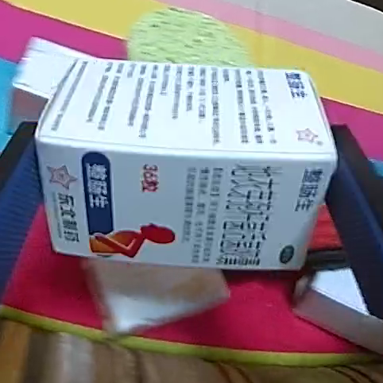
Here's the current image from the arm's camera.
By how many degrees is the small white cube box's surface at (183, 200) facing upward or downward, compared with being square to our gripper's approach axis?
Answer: down by 5°
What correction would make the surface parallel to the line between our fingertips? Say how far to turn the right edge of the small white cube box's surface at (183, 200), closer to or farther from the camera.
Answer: turn it farther from the camera by 3°
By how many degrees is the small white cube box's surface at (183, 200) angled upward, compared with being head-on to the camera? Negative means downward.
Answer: -43
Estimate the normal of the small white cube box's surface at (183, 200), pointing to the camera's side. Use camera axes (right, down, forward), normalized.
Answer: [-0.03, 0.67, -0.74]
